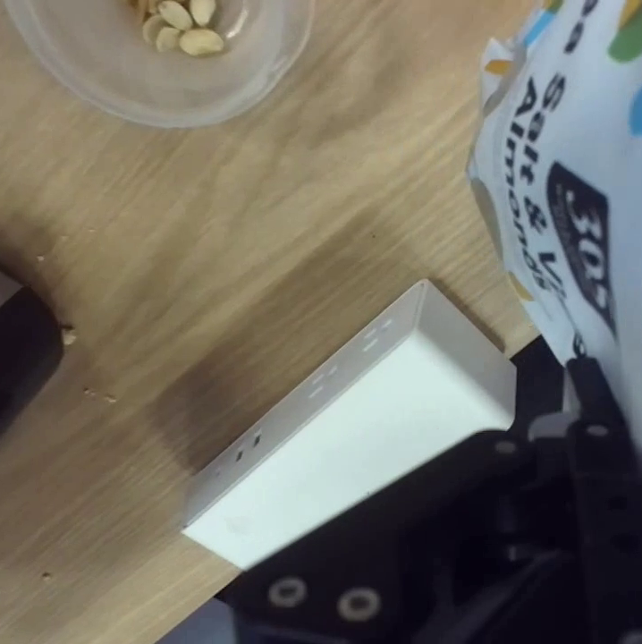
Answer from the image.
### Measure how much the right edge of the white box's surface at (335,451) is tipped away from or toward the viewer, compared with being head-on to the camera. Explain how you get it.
Normal (right, down, forward): [-0.10, 0.45, -0.89]
Result: toward the viewer by 5°

